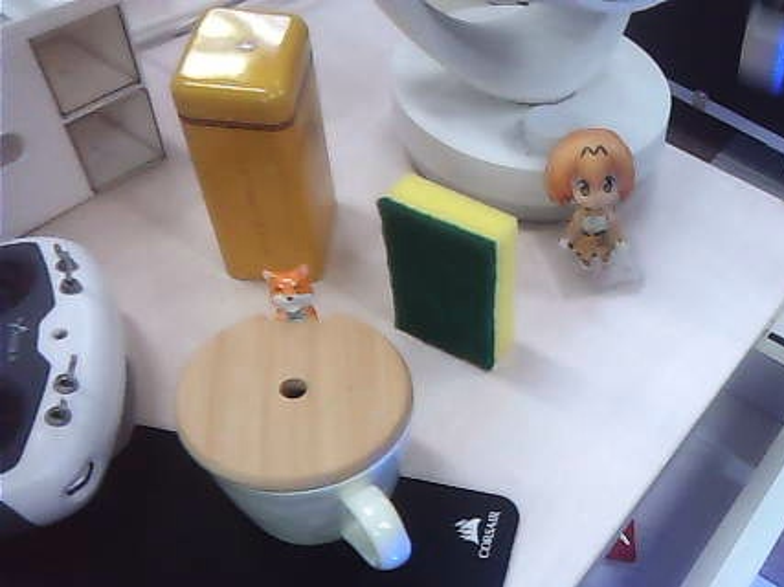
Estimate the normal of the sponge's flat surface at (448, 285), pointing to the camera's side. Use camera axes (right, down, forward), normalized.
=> x=-0.53, y=0.62, z=-0.58
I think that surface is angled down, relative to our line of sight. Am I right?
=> yes
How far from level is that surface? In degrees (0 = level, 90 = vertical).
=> 90 deg
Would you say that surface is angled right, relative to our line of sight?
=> no
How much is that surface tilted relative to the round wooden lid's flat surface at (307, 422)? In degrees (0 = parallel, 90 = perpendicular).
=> 89 deg
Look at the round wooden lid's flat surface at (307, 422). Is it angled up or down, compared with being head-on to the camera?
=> up
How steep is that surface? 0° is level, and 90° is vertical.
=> 1 deg
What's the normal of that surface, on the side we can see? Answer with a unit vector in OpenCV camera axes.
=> x=-0.06, y=-0.70, z=-0.71
